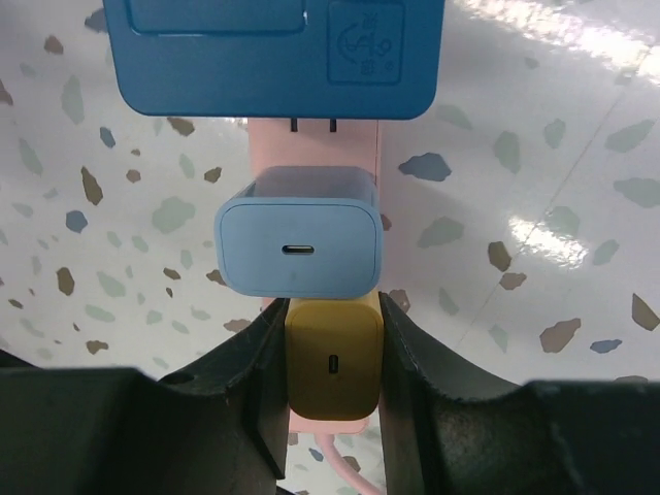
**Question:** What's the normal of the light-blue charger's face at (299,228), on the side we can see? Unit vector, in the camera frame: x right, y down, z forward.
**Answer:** [-0.09, 0.37, -0.93]

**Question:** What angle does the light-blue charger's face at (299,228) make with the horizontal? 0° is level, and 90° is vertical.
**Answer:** 11 degrees.

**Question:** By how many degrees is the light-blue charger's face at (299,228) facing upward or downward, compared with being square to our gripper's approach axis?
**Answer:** Upward by 28 degrees.

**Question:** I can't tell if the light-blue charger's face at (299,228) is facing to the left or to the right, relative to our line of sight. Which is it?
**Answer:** To the left.

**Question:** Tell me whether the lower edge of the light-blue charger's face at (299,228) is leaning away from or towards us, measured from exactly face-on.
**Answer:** Away from us.

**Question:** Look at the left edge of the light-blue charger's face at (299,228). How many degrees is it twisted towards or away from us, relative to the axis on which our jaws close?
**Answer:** Away from us by 4 degrees.

